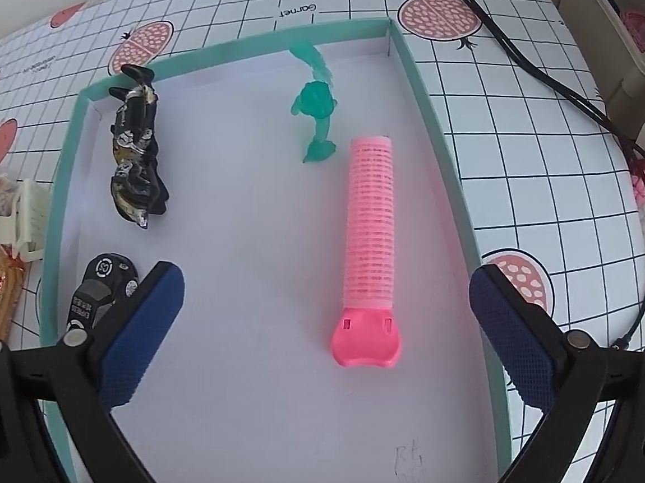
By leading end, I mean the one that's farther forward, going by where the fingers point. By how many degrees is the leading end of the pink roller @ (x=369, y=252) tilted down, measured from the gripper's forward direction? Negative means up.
-45

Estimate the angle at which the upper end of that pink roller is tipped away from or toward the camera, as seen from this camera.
18 degrees away from the camera.

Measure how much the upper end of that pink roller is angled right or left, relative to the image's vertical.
2 degrees right.

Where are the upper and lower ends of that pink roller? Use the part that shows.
(x=371, y=136) and (x=363, y=367)

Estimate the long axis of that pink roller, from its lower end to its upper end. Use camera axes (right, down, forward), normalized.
(0.08, -0.95, 0.29)

